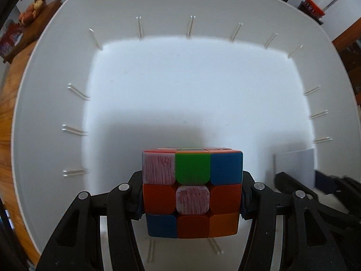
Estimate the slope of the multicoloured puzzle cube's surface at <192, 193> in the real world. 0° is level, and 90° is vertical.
6 degrees.
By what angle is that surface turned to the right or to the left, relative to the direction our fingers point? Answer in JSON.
{"direction": "right", "degrees": 3}
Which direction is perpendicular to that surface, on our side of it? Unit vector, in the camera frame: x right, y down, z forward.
(0.00, -0.09, -1.00)
